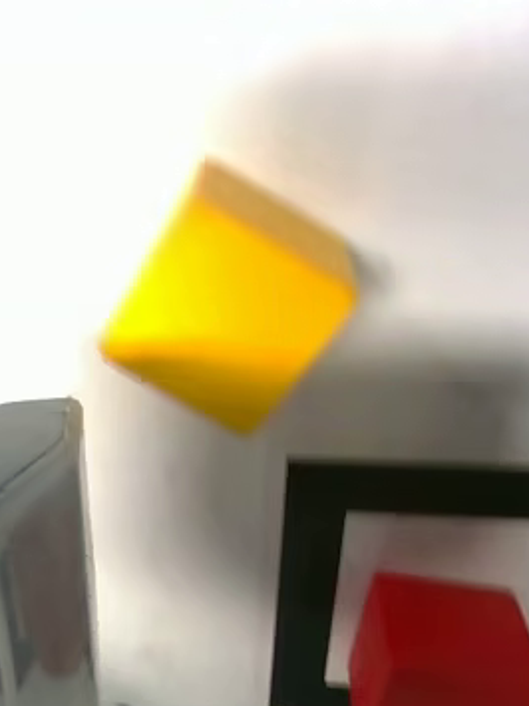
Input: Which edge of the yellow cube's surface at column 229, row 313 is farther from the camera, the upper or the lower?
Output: The lower edge
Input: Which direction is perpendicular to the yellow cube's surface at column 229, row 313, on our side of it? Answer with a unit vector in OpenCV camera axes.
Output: [0.02, 0.39, -0.92]
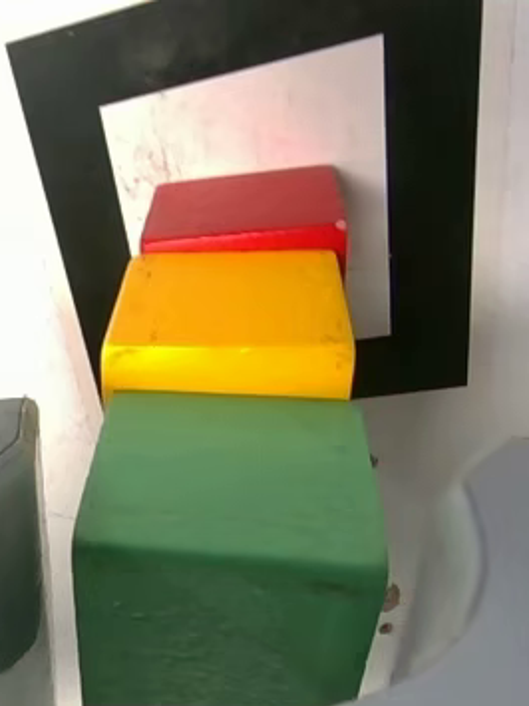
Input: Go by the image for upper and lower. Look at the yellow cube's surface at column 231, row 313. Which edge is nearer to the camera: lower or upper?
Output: The lower edge
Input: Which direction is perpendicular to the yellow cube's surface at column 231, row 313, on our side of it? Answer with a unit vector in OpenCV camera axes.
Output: [0.03, -0.87, -0.49]
